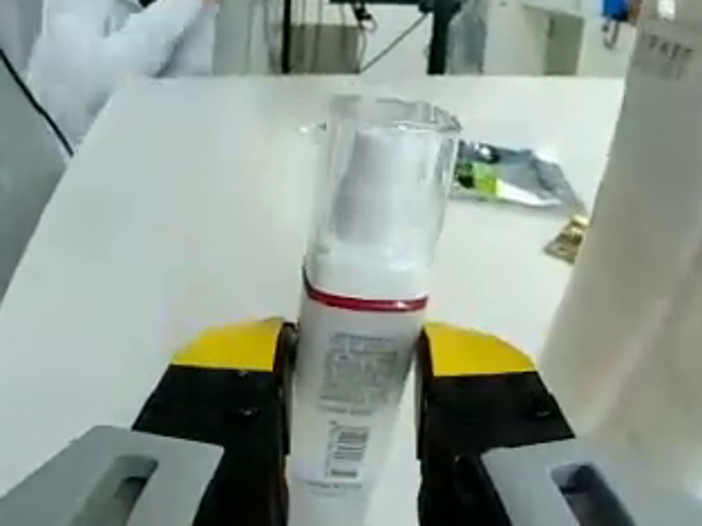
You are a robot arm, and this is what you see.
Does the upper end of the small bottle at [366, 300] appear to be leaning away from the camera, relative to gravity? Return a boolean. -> true
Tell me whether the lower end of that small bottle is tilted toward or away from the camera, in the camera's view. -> away
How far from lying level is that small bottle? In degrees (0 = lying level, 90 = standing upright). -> 74°
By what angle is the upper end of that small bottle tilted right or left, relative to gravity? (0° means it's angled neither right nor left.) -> 5° right
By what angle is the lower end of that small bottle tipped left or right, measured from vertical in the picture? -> 11° left
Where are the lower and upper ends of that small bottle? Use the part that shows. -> [323, 495] and [403, 100]
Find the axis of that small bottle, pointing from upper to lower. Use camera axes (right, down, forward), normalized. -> (-0.16, 0.92, 0.35)
